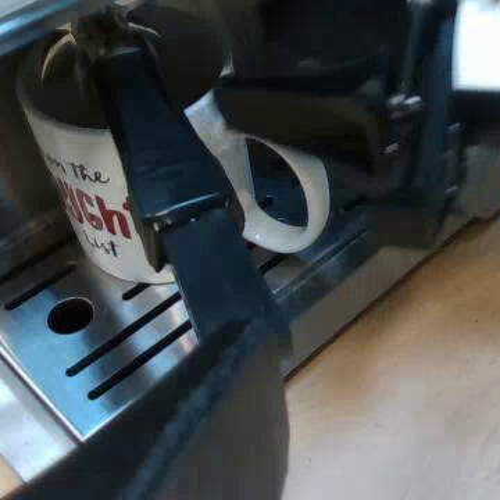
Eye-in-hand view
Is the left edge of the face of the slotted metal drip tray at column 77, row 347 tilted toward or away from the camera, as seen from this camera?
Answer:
away
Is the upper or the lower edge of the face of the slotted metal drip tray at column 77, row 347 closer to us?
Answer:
lower
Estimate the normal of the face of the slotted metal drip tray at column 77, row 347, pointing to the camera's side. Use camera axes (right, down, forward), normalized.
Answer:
[-0.13, -0.61, -0.78]
